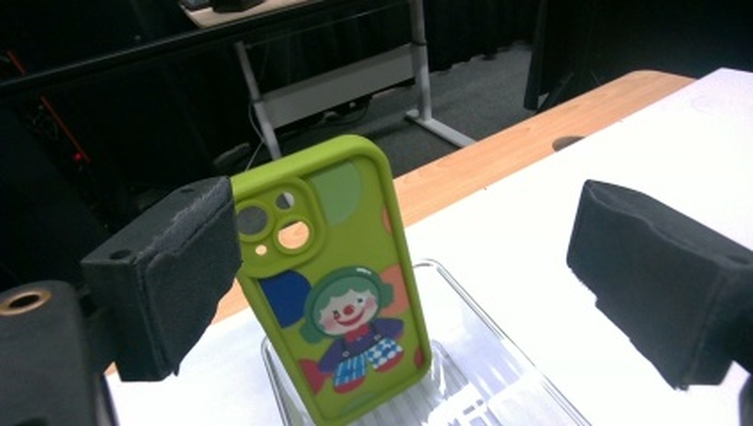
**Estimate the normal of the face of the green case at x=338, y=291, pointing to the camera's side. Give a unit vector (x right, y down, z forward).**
x=0.41, y=0.37, z=-0.83

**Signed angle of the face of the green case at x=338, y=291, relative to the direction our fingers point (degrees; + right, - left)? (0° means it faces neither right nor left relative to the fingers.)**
24

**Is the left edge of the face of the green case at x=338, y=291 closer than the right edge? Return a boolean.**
true

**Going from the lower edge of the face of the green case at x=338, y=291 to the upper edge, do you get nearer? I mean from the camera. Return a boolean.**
true

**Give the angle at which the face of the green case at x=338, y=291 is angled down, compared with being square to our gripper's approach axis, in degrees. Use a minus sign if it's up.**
7

